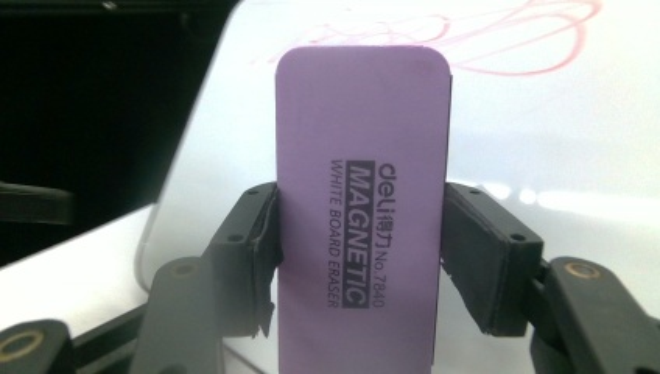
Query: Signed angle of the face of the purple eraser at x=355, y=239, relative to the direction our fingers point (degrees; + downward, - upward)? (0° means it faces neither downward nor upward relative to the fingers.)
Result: -16
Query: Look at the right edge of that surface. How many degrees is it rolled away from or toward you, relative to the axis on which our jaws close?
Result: 4 degrees toward me
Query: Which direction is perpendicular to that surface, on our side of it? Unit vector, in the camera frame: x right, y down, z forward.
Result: [-0.05, 0.03, -1.00]
